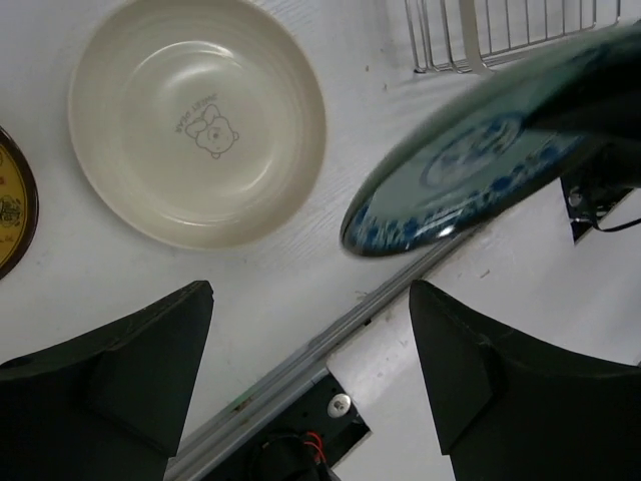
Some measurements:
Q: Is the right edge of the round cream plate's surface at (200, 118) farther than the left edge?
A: Yes
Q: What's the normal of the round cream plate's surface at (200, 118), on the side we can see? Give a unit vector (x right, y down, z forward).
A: (0.42, 0.18, -0.89)
